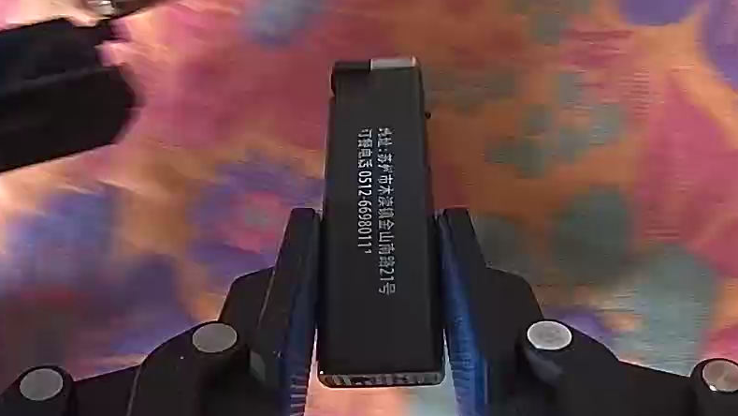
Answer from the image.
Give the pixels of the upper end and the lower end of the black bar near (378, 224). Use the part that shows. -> (377, 58) and (378, 388)
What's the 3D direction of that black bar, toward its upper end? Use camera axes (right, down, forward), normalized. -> [0.01, -0.84, 0.55]
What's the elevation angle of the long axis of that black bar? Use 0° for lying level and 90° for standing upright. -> 10°
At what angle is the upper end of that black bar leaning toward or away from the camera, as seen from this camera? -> 35° away
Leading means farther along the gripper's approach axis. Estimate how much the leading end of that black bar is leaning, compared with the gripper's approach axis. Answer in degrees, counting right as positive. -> 0
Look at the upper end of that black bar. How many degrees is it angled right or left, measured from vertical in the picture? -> 0°
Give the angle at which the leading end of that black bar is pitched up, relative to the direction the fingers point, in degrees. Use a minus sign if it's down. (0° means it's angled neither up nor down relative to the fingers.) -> 29
